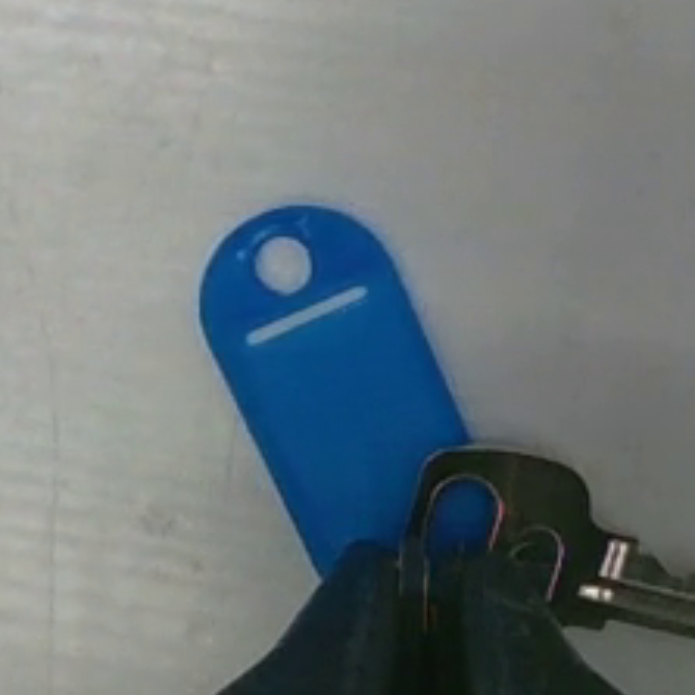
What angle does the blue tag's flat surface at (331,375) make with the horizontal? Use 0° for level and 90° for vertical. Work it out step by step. Normal (right, down, forward): [-0.05, 0.12, -0.99]
Up: [-0.04, 0.19, -0.98]
Result: 4°
